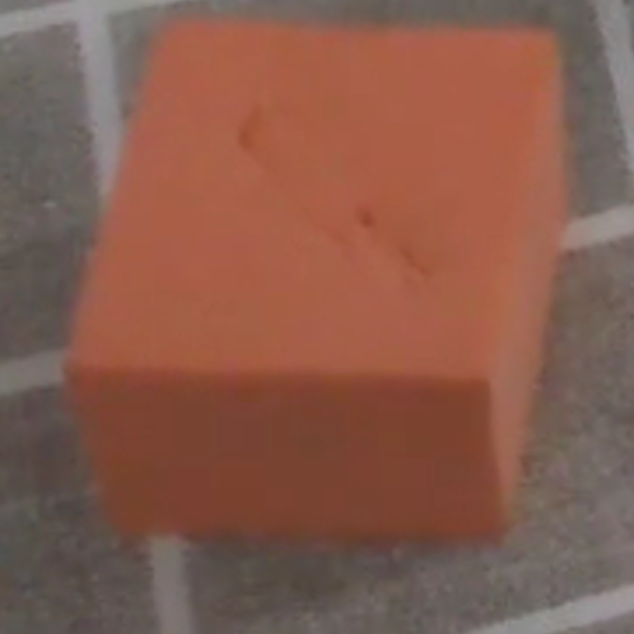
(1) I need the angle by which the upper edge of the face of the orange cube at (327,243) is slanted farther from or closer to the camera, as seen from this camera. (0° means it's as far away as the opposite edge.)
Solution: 28° farther.
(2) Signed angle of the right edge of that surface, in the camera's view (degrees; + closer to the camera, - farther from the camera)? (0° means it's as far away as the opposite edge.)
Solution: 5
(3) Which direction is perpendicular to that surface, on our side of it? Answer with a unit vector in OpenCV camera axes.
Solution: [-0.08, -0.44, -0.89]
